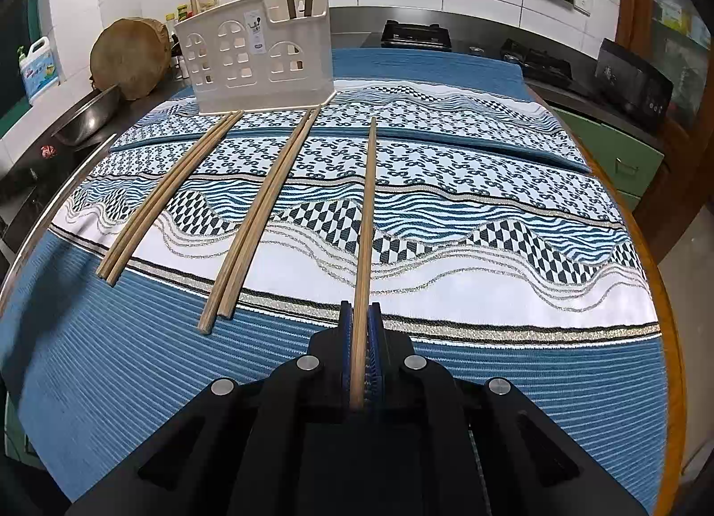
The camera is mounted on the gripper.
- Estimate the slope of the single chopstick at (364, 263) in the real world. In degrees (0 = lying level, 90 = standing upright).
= 1 degree.
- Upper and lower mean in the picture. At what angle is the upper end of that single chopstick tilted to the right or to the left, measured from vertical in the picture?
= 4 degrees right.
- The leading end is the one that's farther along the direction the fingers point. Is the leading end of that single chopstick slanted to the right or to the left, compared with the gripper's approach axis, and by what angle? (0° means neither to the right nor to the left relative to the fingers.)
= 5 degrees right.
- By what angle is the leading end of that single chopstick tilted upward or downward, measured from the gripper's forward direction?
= 36 degrees up.
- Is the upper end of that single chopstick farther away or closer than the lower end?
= Farther away.
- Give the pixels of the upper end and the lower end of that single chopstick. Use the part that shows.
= (373, 117) and (354, 409)
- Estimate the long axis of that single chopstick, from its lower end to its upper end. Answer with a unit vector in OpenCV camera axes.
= [0.07, -0.81, 0.58]
